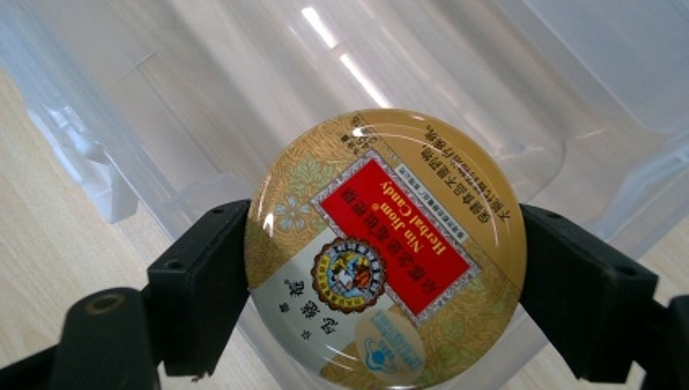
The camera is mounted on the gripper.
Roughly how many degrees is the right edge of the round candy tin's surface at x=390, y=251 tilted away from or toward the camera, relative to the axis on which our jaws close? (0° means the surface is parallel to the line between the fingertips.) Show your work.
Normal (right, down, forward): [-0.03, -0.04, -1.00]
Line between the fingertips: [1.00, 0.01, 0.01]
Result: toward the camera by 2°

